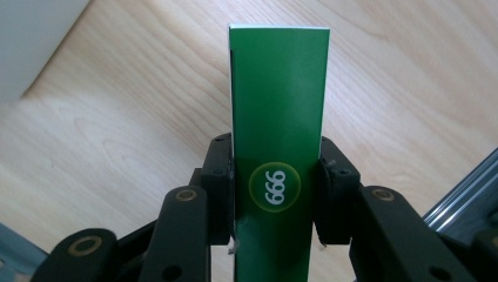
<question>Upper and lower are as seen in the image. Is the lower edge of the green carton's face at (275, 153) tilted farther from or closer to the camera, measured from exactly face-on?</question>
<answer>Farther.</answer>
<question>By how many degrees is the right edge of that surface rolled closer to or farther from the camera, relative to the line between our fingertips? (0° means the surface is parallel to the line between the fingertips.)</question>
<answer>0°.</answer>
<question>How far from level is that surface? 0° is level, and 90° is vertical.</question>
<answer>3°.</answer>
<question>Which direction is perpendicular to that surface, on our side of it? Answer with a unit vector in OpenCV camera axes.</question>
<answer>[0.00, 0.26, -0.97]</answer>
